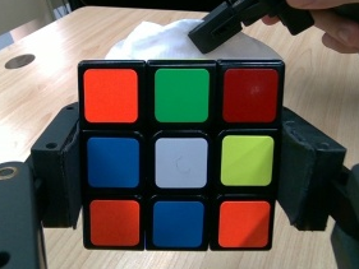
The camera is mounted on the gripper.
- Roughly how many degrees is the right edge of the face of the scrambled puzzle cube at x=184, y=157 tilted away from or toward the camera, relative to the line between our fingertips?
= toward by 1 deg
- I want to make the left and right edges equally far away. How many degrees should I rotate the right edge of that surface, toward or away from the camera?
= turn it toward the camera by 7 deg
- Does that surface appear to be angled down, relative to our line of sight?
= yep
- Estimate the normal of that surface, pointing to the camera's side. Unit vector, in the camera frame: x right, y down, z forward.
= x=0.10, y=0.18, z=-0.98
